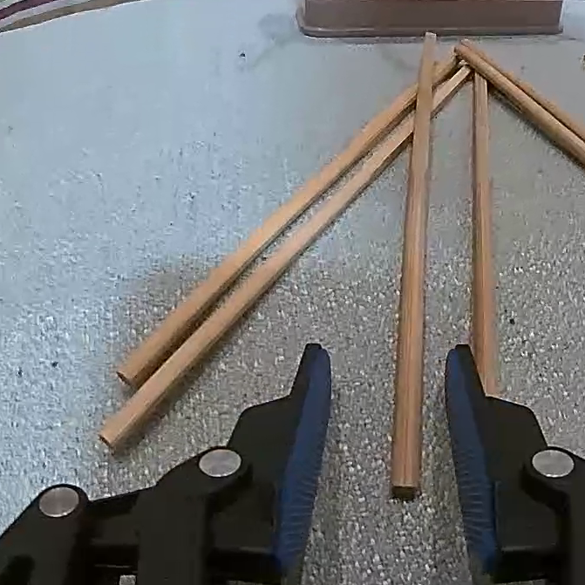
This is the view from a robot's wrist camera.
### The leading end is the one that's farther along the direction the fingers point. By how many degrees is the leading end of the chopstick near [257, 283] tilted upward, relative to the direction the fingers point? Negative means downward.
21

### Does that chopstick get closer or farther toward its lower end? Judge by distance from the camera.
Closer.

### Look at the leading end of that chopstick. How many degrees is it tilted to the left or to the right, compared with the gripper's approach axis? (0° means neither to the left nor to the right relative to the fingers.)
27° right.

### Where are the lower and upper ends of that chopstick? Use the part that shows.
[106, 444] and [415, 125]

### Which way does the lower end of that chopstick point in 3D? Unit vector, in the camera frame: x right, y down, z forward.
x=-0.55, y=0.61, z=-0.58

